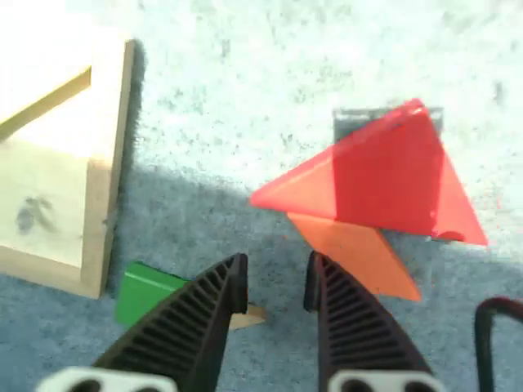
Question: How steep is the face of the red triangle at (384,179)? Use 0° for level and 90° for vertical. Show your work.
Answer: Normal (right, down, forward): (-0.14, 0.52, -0.84)
Up: (-0.08, 0.54, -0.84)
Result: 3 degrees

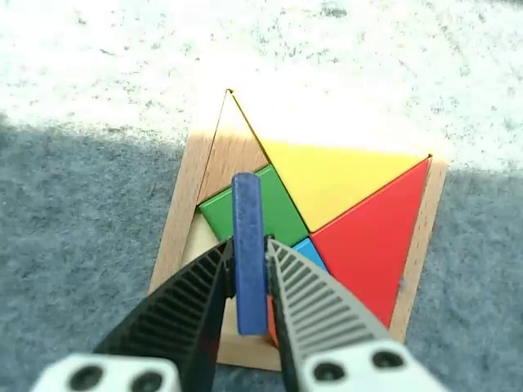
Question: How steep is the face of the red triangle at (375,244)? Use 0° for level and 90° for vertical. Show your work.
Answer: Normal (right, down, forward): (0.24, 0.04, -0.97)
Up: (0.22, 0.03, -0.97)
Result: 1 degree

